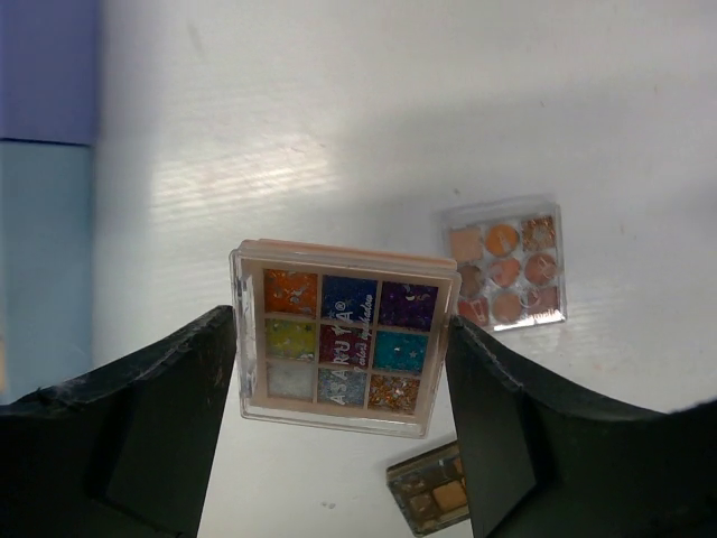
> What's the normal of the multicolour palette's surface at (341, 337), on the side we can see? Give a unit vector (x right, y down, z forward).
(-0.11, 0.46, -0.88)
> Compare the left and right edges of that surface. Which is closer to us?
the right edge
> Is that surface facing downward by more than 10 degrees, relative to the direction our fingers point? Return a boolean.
false
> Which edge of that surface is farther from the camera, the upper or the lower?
the lower edge
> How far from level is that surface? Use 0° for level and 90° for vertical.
16 degrees
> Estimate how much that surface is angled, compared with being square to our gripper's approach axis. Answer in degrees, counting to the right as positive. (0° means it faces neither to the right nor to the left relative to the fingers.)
-7
